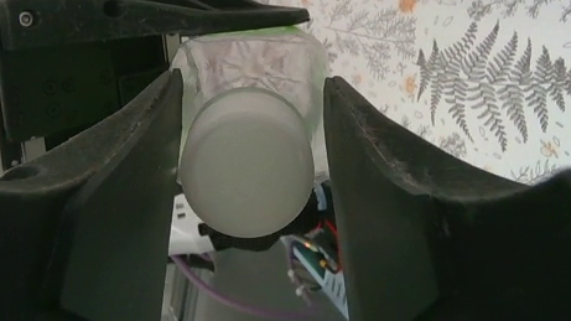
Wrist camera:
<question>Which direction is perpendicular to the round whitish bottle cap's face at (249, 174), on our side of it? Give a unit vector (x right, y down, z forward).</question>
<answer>x=-0.04, y=0.32, z=-0.95</answer>
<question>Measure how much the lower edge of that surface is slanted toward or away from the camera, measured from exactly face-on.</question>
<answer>20 deg away</answer>
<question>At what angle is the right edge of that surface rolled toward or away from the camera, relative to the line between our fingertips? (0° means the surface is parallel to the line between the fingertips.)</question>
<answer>5 deg toward</answer>
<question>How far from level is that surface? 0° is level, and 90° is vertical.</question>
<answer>58 deg</answer>
